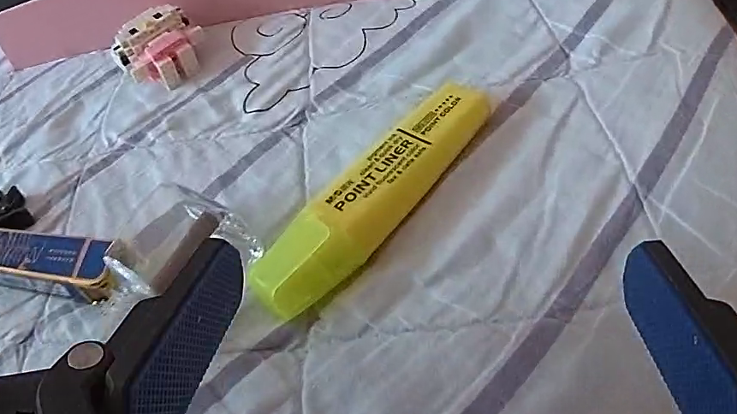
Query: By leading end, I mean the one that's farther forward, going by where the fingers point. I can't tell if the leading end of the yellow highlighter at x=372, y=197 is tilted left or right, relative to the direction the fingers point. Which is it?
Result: right
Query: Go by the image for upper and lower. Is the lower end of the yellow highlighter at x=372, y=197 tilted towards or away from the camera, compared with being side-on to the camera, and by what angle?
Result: towards the camera by 24°
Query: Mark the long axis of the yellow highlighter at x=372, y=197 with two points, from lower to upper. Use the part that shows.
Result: x=265, y=304 and x=480, y=88
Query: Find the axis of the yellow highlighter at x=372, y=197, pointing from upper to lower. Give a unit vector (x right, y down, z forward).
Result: x=-0.66, y=0.66, z=-0.36
